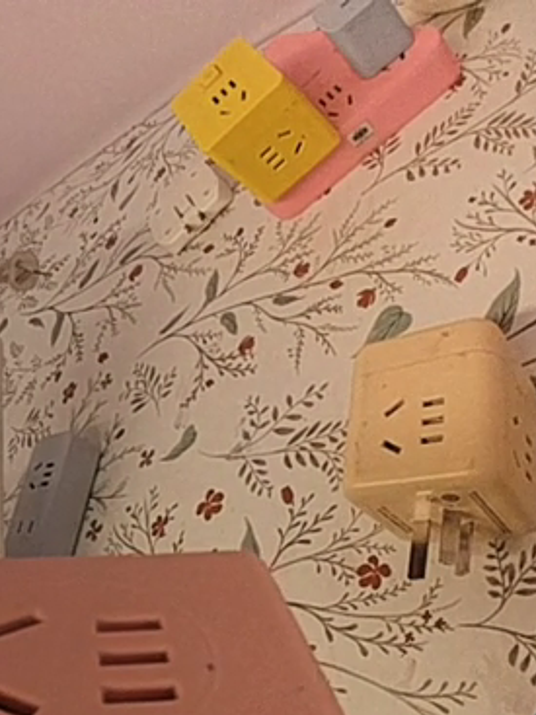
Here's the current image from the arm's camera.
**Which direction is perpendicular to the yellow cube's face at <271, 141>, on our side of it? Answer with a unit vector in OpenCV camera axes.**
x=0.37, y=0.74, z=-0.56

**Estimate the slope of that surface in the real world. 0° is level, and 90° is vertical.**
77 deg.

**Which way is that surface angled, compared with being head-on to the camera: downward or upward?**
Down.

